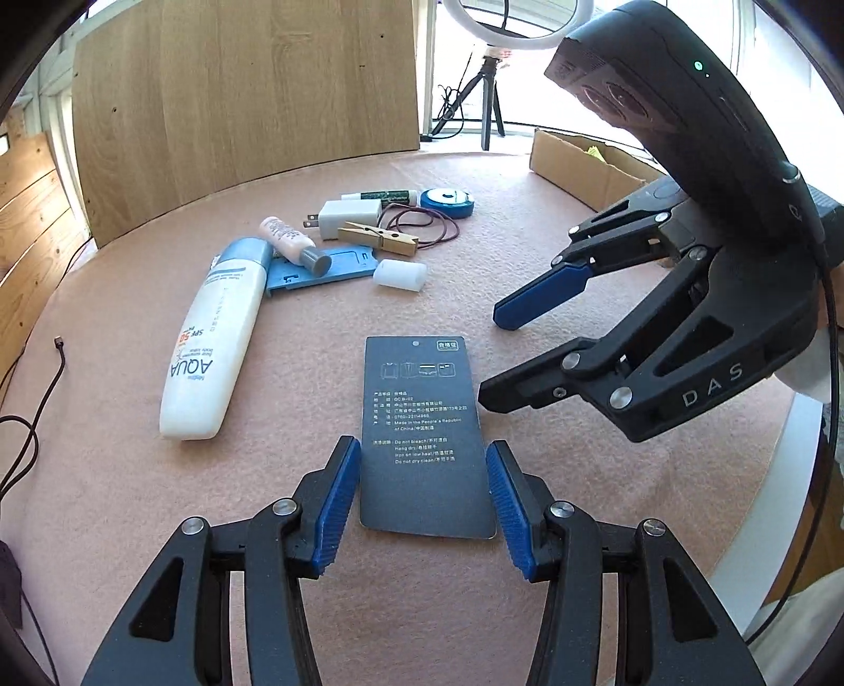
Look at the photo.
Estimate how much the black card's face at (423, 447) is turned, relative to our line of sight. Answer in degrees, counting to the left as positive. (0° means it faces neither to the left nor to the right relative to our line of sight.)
-2

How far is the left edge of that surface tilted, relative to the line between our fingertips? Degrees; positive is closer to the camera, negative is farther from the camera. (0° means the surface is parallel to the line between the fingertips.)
1

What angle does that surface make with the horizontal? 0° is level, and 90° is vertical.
2°.

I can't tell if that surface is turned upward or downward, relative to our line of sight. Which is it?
Up.

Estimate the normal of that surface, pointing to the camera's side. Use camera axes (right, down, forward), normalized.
(0.03, -0.65, -0.76)

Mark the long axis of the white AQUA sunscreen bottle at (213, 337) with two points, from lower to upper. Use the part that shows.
(185, 444) and (256, 236)

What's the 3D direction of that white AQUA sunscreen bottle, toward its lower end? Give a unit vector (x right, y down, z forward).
(0.11, 0.77, -0.62)

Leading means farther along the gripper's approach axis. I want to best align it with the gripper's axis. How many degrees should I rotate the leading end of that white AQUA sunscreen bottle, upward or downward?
Turn it down by 39°.

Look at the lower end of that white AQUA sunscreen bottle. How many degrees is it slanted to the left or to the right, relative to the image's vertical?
Left by 19°.

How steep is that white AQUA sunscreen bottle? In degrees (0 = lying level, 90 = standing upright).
3°.

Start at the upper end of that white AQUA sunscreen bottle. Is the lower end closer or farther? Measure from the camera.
Closer.

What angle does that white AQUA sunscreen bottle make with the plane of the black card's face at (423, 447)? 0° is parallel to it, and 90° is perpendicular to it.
1°.

